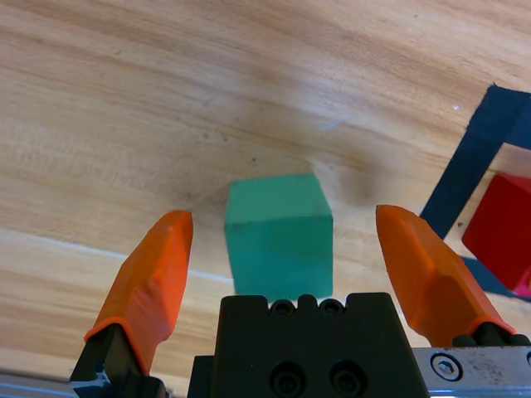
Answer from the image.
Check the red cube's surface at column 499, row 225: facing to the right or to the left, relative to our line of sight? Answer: to the left
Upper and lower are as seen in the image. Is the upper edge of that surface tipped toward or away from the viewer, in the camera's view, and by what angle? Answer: 6 deg away from the viewer
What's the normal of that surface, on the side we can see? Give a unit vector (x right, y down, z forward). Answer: x=-0.99, y=-0.10, z=-0.13
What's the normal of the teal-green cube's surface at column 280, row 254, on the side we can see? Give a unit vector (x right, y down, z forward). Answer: x=0.02, y=0.36, z=-0.93
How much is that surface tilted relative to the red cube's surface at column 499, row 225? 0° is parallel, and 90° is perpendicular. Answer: 86 deg
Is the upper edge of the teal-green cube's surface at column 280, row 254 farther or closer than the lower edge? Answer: closer
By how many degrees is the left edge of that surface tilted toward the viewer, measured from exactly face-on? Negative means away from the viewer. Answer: 4
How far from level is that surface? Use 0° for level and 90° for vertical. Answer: 5 deg
